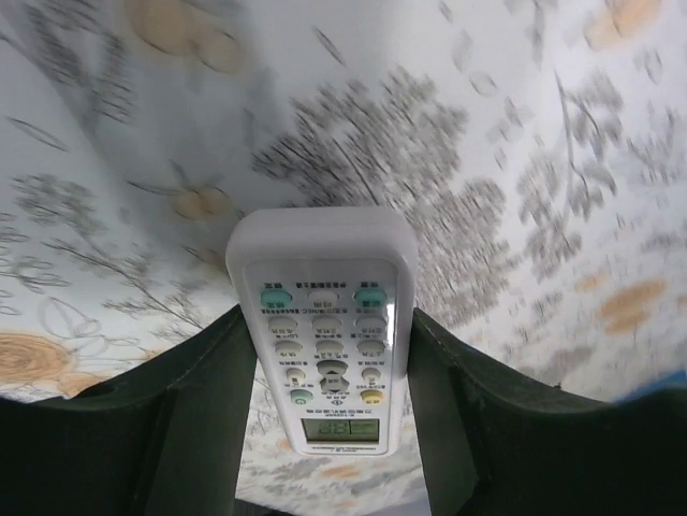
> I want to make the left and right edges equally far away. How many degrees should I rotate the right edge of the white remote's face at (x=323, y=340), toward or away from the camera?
turn it away from the camera by 4°
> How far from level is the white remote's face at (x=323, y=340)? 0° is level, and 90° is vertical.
15°
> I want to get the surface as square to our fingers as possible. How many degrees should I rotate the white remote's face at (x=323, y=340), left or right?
turn it right by 1°
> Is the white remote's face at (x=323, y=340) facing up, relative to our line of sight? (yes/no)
no
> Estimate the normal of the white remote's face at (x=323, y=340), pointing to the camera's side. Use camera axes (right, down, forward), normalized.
(-0.01, 0.70, -0.72)
